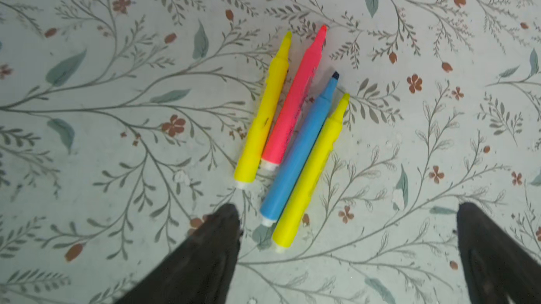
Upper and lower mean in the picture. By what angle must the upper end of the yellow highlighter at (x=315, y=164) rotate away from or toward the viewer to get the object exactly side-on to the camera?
Turn it away from the viewer by 2 degrees
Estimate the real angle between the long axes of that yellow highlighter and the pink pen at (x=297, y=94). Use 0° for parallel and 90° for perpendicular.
6 degrees
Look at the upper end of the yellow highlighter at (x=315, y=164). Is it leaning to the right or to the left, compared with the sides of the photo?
Right
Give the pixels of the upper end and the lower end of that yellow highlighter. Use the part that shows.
(x=347, y=93) and (x=276, y=250)
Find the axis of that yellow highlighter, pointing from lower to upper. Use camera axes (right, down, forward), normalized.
(0.45, -0.89, -0.06)
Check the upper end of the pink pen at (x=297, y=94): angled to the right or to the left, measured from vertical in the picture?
Right
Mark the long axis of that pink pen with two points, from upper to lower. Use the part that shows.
(x=324, y=25) and (x=267, y=170)
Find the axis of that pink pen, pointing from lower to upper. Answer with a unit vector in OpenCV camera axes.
(0.36, -0.93, -0.06)
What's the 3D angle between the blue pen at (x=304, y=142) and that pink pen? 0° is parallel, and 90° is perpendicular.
6 degrees
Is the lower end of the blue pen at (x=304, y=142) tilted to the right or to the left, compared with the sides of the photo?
Left
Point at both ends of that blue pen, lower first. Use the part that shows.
(x=264, y=225) and (x=338, y=72)
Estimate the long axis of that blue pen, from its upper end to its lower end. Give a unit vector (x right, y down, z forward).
(-0.46, 0.89, 0.09)
